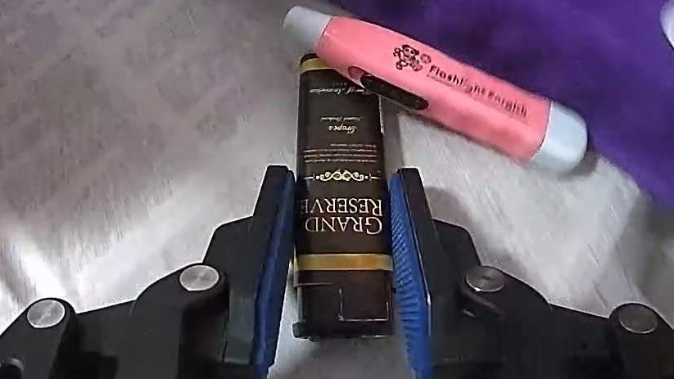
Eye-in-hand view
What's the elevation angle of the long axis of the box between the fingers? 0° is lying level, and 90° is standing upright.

3 deg

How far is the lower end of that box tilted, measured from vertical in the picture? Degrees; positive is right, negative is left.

1

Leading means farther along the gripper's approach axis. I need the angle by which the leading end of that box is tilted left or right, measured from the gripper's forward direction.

2 deg left

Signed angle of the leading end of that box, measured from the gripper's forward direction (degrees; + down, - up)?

-36

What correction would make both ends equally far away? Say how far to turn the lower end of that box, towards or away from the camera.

turn it 25 deg away from the camera

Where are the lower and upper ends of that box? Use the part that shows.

(343, 338) and (336, 53)

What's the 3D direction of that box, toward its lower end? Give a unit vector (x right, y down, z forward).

[0.02, 0.92, -0.40]

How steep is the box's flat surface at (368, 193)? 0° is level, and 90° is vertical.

4 deg

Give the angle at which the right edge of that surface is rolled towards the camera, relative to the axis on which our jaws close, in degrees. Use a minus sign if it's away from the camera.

-3

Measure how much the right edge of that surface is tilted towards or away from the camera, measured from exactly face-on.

6 deg away from the camera

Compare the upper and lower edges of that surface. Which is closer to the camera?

the lower edge

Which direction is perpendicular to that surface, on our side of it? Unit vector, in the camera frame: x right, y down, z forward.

[0.04, -0.41, -0.91]

